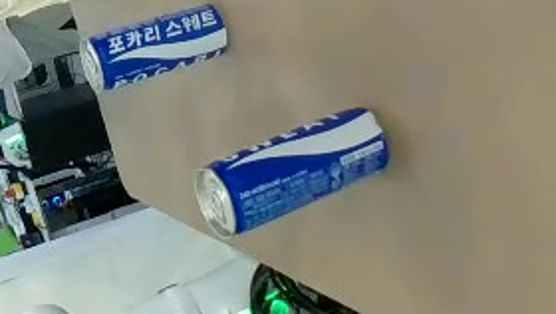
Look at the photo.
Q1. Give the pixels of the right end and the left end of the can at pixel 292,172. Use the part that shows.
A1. 381,129 and 202,213

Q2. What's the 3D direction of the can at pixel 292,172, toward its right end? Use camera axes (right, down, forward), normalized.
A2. (0.82, -0.37, 0.43)

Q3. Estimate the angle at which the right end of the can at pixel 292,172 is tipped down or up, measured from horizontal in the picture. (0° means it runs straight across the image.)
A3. 25 deg up

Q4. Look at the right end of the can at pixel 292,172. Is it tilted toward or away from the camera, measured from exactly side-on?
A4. Away from the camera

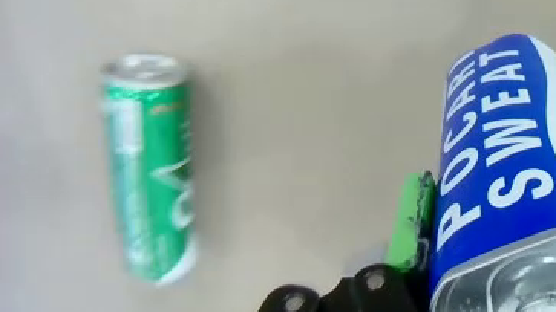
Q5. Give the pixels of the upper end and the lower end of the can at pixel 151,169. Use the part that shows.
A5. 141,54 and 171,284

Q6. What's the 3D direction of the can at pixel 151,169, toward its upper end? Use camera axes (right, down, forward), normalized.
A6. (-0.01, -0.89, -0.46)

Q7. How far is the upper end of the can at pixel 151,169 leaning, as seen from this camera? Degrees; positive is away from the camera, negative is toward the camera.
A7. -29

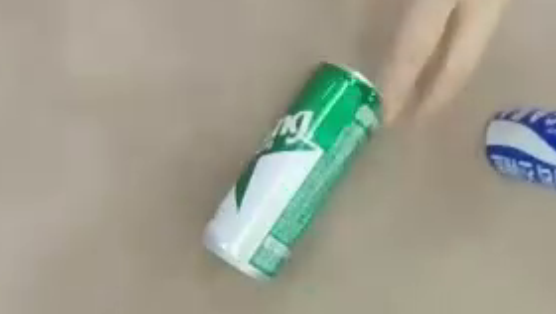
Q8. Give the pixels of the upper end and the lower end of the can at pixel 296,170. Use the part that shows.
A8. 362,76 and 232,266

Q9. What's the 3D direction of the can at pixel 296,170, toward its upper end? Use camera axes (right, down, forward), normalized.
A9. (0.55, -0.83, 0.02)

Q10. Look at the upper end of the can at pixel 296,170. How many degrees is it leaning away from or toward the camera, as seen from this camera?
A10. 1 deg away from the camera

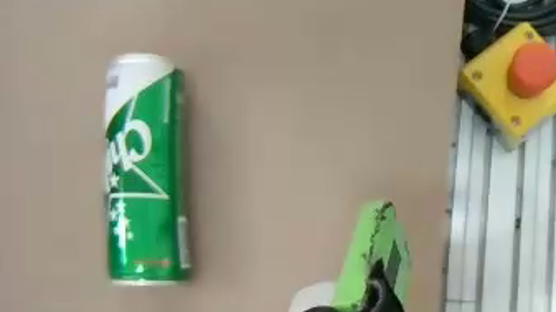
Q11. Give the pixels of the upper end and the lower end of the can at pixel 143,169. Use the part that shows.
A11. 146,54 and 148,284

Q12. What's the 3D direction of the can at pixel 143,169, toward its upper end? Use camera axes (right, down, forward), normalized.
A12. (-0.03, -0.99, 0.15)

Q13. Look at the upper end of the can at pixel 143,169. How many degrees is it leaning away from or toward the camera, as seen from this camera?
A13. 8 deg away from the camera

